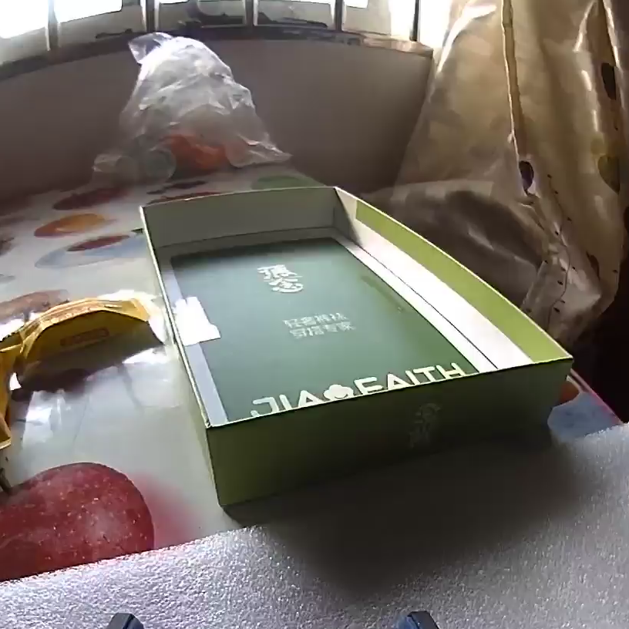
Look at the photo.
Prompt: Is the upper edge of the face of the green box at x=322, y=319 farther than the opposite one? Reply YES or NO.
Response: YES

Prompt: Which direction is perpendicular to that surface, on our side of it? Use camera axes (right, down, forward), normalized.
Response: x=0.04, y=-0.87, z=-0.50

